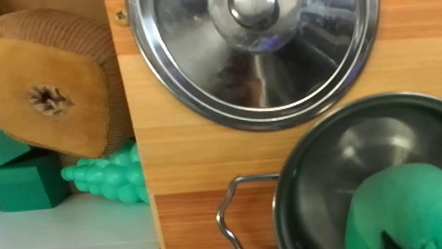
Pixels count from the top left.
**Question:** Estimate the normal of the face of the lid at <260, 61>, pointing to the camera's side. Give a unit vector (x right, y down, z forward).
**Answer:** [-0.22, 0.16, -0.96]

